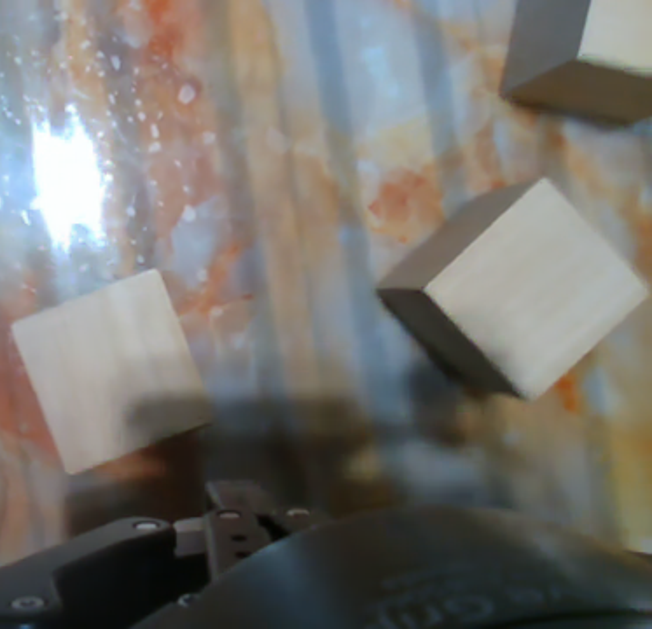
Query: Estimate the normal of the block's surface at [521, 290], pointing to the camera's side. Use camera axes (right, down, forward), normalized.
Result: [0.29, 0.03, -0.96]
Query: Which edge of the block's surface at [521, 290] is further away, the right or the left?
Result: right
